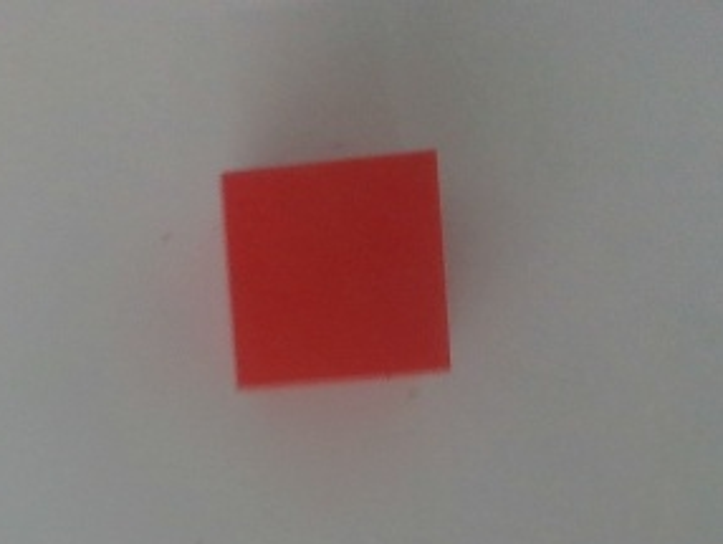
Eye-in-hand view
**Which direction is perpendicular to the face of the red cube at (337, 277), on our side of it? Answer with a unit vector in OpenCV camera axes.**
x=0.06, y=0.07, z=-1.00

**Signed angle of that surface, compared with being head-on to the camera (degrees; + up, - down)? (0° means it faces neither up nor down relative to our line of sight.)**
-4

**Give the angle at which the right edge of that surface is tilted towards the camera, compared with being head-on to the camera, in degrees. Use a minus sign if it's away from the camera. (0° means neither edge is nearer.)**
-2

